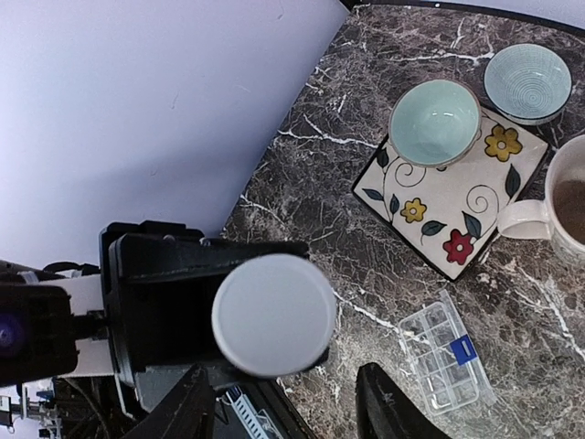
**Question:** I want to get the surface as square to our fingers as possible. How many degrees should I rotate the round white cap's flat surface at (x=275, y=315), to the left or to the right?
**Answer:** Turn it 4° to the right

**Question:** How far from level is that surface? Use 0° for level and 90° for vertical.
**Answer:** 41°

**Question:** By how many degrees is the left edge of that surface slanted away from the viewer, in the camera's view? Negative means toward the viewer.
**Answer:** 5

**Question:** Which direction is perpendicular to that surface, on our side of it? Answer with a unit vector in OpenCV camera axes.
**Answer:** x=-0.03, y=-0.22, z=-0.97

